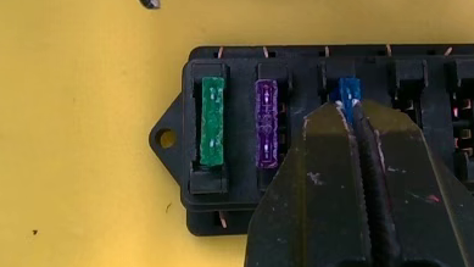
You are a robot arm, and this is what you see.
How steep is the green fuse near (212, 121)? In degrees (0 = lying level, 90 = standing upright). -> 1°
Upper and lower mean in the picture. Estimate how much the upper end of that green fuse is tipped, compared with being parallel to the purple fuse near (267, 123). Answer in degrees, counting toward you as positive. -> -4
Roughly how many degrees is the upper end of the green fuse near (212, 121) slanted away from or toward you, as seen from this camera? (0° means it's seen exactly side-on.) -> 8° away
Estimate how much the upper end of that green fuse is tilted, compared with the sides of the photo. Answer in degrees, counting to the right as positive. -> 2
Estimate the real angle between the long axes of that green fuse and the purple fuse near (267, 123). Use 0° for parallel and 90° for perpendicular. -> 4°
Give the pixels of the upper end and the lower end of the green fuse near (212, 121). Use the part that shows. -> (214, 77) and (210, 166)
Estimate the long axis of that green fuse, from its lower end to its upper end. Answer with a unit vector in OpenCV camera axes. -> x=0.02, y=-0.99, z=0.11
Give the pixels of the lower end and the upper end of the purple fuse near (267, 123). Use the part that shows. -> (267, 167) and (267, 79)
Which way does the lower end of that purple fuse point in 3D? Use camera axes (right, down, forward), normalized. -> x=0.00, y=1.00, z=-0.04
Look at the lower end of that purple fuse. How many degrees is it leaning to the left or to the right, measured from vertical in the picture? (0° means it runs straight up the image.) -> 0°
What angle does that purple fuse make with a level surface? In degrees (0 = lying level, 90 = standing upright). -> 3°
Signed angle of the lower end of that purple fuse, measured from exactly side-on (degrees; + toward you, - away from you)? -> 4
